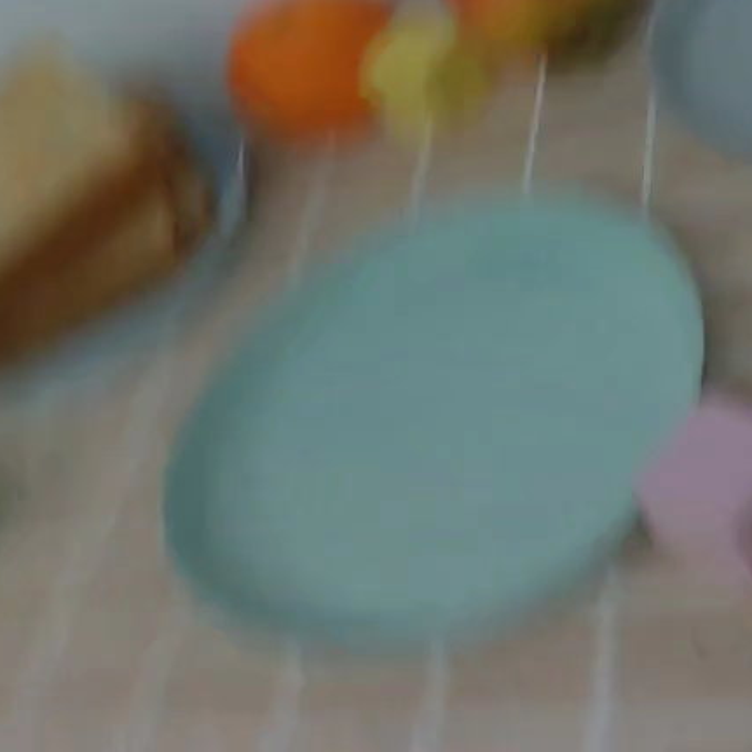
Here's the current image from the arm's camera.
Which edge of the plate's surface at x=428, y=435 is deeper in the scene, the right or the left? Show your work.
Normal (right, down, forward): [-0.46, -0.61, -0.65]
Result: Left.
